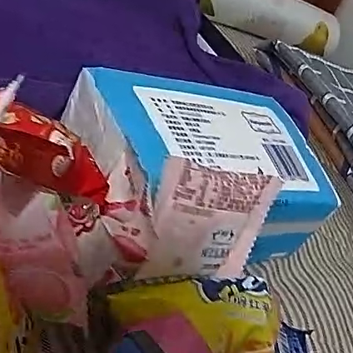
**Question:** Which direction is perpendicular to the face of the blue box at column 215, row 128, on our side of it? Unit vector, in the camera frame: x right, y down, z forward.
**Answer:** [0.52, -0.64, -0.56]

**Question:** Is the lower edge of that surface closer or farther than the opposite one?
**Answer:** closer

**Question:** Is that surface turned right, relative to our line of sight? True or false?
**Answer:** true

